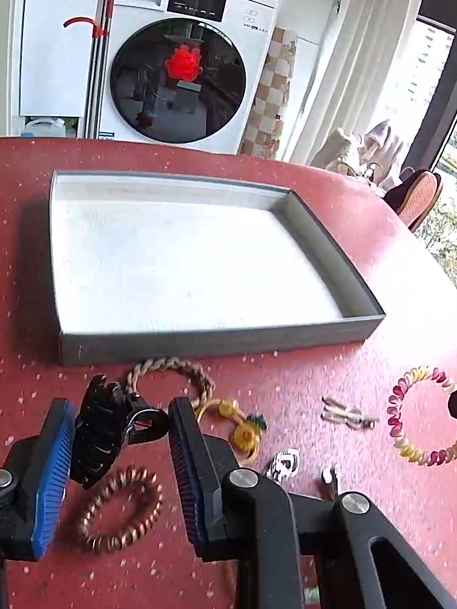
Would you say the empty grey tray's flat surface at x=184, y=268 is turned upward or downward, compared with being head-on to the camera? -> upward
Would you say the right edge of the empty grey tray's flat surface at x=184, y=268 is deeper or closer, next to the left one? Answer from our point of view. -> deeper
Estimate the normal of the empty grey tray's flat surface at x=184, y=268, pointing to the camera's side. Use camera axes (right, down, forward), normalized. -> (0.33, -0.67, -0.67)
